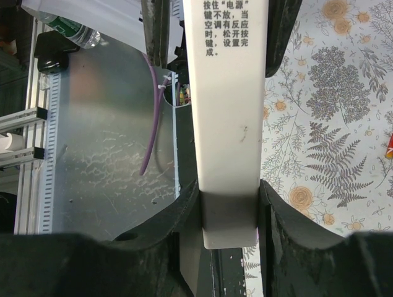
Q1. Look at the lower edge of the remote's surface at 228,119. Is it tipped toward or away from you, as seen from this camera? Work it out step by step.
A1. Normal (right, down, forward): x=-0.03, y=0.50, z=-0.87
Result: away

